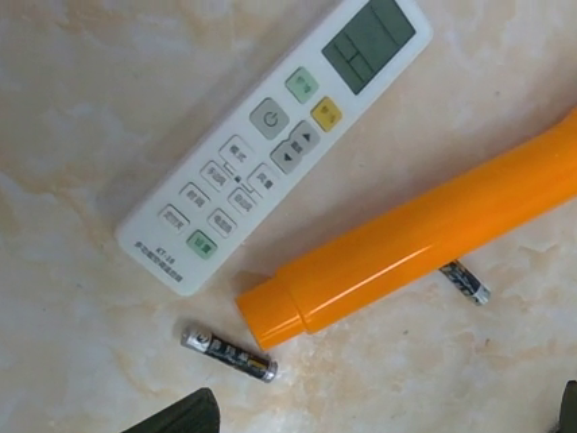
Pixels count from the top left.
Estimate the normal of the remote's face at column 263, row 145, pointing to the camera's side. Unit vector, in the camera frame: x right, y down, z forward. (0.30, 0.10, -0.95)
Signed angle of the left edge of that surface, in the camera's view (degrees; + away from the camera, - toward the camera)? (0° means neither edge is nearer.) -15
